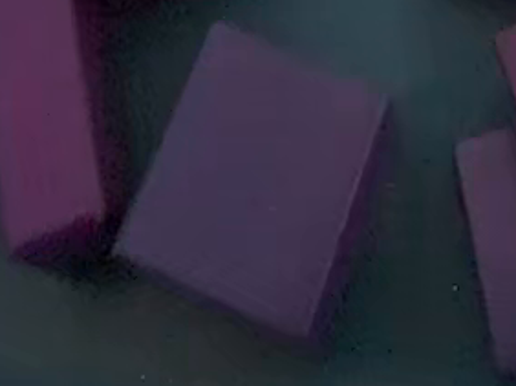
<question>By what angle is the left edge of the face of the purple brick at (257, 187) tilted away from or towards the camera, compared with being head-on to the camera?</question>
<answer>6 deg away from the camera</answer>
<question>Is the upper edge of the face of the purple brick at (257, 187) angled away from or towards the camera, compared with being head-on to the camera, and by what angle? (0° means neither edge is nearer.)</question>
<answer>10 deg away from the camera</answer>
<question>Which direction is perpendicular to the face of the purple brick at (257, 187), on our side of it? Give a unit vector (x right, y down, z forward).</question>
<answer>x=-0.10, y=-0.17, z=-0.98</answer>
